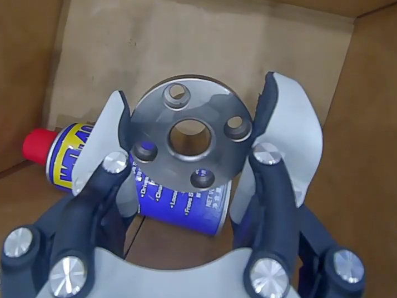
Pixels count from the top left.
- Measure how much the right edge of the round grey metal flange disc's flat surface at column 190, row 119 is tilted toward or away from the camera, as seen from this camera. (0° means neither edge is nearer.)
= 4° toward
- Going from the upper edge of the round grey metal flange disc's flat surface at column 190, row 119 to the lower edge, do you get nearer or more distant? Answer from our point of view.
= more distant
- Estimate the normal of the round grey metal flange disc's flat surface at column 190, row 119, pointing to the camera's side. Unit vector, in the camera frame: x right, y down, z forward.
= x=-0.03, y=0.39, z=-0.92
